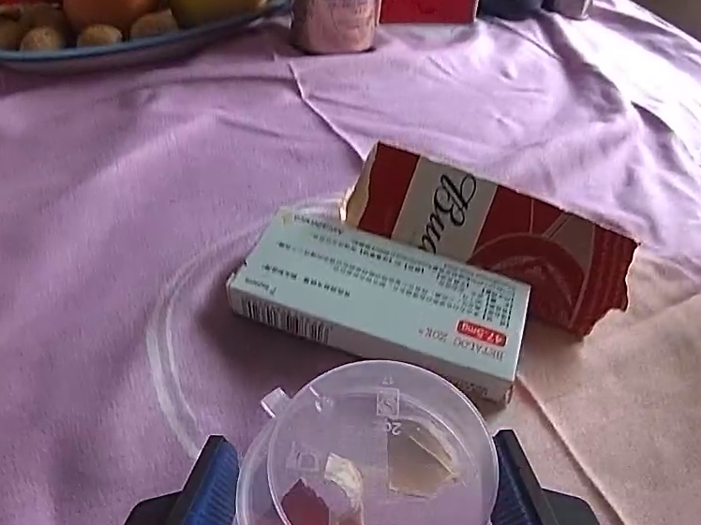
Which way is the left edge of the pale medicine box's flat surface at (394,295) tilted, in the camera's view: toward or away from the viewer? toward
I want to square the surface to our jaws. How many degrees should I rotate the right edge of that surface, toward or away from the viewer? turn it toward the viewer by 5 degrees
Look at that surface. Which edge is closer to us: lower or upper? lower
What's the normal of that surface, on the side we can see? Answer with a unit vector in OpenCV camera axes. (0.09, -0.66, -0.75)
